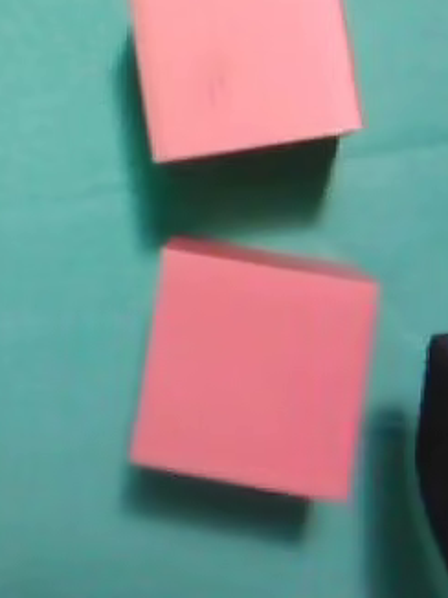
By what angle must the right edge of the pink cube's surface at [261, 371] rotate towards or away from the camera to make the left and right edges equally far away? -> Turn it towards the camera by 3 degrees.
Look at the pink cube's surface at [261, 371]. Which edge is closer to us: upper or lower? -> The upper edge.
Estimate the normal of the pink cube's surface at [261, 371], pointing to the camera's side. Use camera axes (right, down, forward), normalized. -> x=0.01, y=0.16, z=-0.99
